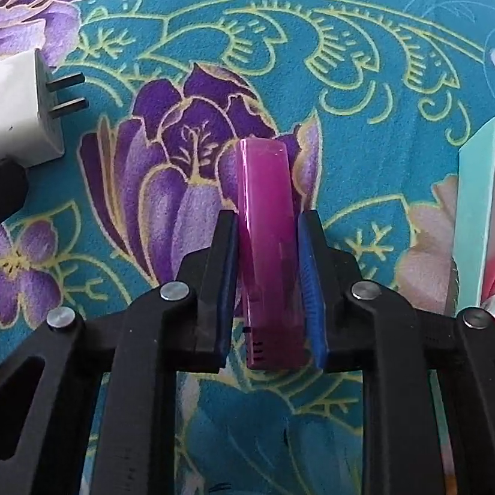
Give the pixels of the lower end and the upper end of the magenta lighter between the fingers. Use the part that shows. <274, 371> and <264, 136>
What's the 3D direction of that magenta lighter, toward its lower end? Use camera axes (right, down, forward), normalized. [0.02, 0.98, -0.20]
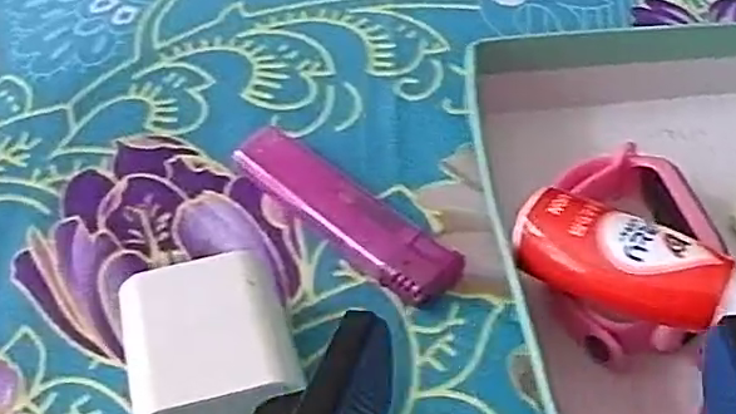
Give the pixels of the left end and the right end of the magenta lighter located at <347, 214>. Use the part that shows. <249, 134> and <448, 292>
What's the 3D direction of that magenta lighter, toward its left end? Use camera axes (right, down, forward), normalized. [-0.68, -0.52, 0.52]
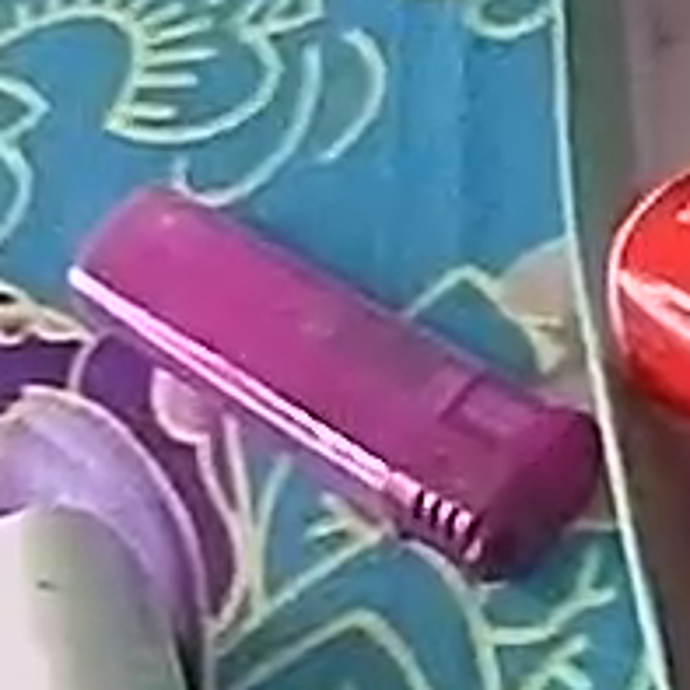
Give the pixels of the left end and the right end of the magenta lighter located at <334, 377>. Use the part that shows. <96, 219> and <578, 527>
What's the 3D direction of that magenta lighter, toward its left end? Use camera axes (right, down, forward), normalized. [-0.59, -0.34, 0.73]
